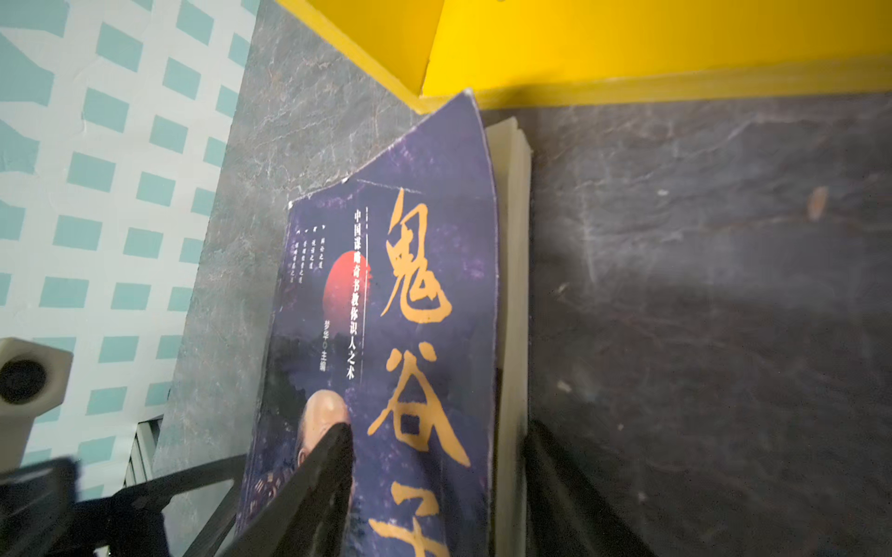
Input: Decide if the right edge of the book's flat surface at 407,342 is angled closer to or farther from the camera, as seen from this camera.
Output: Closer.
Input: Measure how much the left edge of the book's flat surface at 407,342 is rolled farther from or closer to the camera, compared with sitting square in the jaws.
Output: 42 deg farther.
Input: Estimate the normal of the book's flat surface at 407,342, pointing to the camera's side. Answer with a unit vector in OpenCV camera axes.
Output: (-0.64, -0.09, -0.76)
